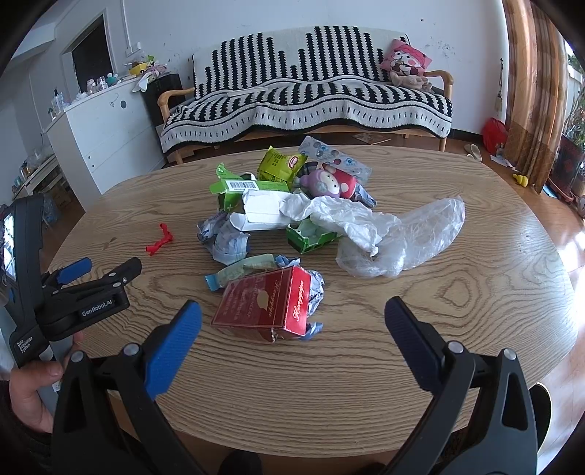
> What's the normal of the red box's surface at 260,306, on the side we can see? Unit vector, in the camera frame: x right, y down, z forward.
x=-0.56, y=-0.56, z=-0.61
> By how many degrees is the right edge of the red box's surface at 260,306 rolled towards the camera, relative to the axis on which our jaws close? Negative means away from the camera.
34
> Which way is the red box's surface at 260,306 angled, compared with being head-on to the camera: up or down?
Up.
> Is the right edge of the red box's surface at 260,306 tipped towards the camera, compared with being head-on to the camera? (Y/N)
Y
